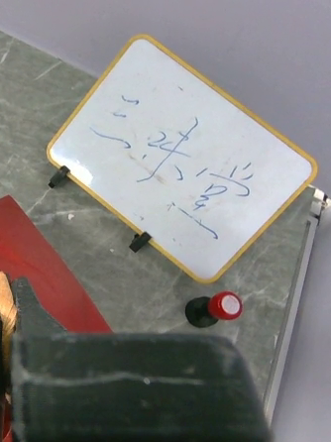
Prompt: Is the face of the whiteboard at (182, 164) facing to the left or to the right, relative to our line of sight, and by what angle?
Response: 10° right

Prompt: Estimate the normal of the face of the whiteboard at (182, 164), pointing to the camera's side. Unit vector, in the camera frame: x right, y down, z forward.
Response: x=0.14, y=0.07, z=-0.99

